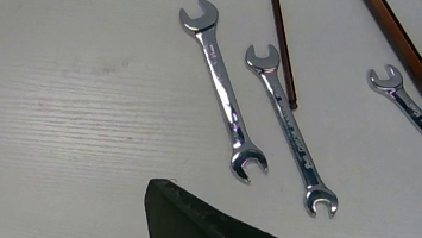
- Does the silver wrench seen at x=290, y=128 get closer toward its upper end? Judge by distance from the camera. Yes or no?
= No.
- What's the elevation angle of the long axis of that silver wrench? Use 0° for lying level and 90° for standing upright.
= 0°.
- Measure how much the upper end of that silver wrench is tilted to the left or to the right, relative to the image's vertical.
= Left by 22°.
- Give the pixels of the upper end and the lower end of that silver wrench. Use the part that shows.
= x=256, y=43 and x=326, y=218
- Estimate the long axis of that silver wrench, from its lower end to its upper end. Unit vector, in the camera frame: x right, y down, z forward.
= [-0.31, -0.92, 0.25]
